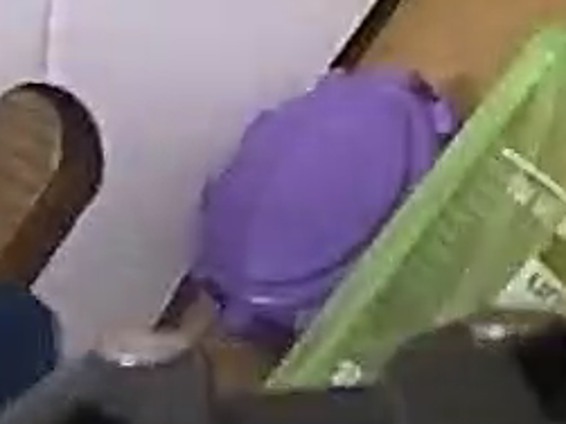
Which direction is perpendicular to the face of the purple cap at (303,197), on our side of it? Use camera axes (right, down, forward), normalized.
[-0.58, -0.59, -0.55]
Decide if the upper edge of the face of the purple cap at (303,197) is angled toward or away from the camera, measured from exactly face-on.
Away
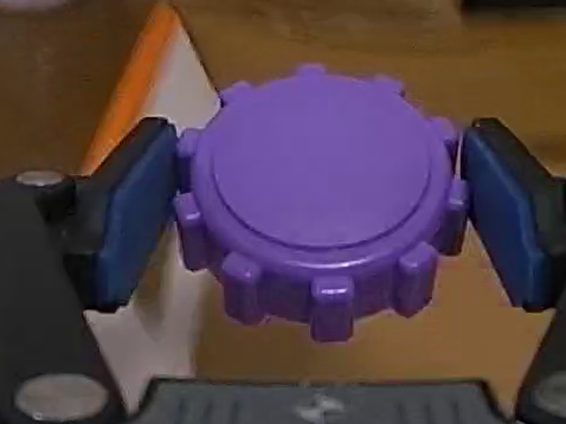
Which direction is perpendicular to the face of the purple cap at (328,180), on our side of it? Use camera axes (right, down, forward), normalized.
[-0.04, -0.55, -0.84]
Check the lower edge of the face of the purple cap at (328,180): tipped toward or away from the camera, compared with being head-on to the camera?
Toward
